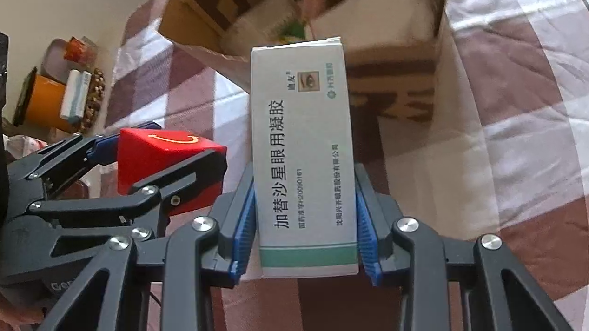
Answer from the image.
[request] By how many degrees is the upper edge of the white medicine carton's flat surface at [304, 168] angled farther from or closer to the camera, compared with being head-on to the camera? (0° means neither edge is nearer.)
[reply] 2 degrees closer to the camera
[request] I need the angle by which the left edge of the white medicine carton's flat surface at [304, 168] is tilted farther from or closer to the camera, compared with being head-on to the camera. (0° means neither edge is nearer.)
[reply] 3 degrees farther from the camera
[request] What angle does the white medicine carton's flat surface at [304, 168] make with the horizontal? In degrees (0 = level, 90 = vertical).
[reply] 21 degrees
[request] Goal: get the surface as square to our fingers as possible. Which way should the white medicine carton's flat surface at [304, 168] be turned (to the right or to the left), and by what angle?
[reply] turn it 4 degrees to the right
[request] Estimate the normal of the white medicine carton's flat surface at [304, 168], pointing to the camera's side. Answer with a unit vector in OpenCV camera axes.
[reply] (-0.09, 0.02, -1.00)
